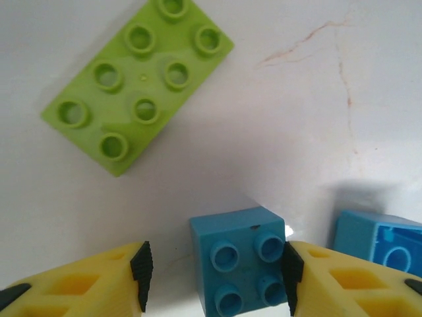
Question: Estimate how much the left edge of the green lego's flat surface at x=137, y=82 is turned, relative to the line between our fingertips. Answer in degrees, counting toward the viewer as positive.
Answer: 14

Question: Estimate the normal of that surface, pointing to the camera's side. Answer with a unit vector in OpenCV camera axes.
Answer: [0.22, 0.08, -0.97]

